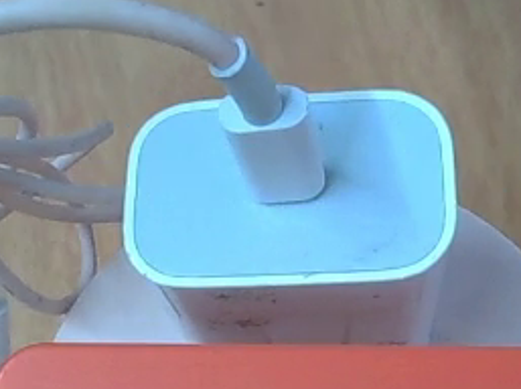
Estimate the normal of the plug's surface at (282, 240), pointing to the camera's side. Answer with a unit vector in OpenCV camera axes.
(-0.11, -0.49, -0.86)
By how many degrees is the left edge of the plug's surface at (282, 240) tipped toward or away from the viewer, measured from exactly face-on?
Away from the viewer by 5 deg
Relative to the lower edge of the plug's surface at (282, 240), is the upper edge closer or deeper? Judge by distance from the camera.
Deeper
